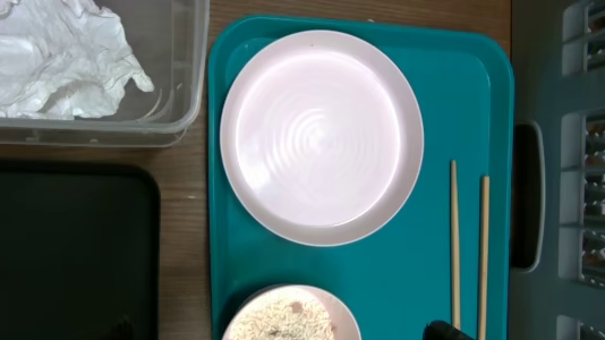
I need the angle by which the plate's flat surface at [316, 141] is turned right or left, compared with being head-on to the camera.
right by 19°
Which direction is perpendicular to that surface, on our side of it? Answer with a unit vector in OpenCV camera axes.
[0.28, -0.02, -0.96]
